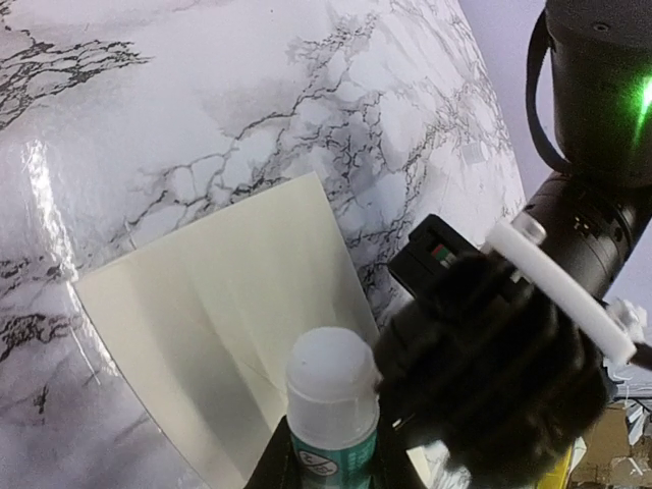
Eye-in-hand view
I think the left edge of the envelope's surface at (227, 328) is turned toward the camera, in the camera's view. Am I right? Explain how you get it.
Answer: Normal (right, down, forward): (0.71, -0.13, -0.69)
Result: Yes.
